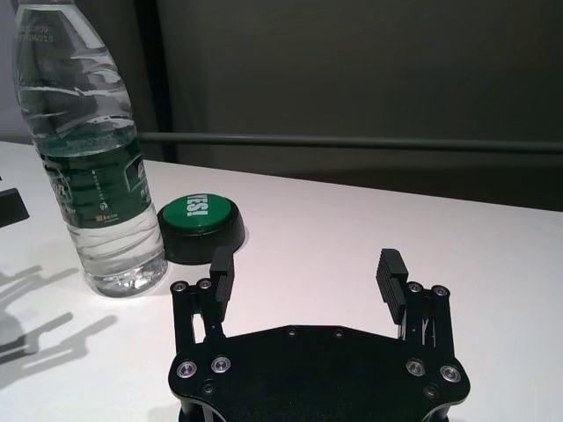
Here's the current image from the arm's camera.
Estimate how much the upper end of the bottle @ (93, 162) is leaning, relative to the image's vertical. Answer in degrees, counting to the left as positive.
18
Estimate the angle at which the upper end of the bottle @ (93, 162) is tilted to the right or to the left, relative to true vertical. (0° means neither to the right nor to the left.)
0°
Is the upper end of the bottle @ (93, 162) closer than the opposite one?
yes
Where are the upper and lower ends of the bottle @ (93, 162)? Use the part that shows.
(40, 0) and (135, 293)
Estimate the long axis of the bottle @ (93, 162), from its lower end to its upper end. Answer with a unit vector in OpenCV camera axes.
x=-0.03, y=-0.87, z=-0.49
